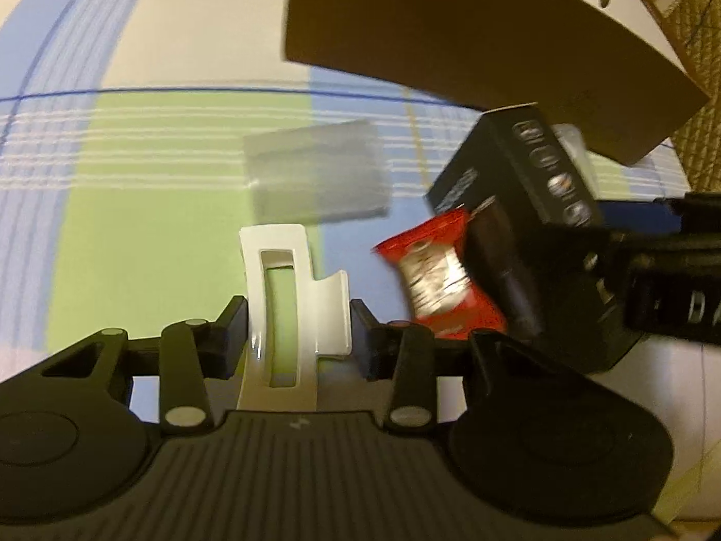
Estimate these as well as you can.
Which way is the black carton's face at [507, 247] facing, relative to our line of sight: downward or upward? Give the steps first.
Normal (right, down, forward): [-0.88, 0.25, -0.41]
Result: Downward.
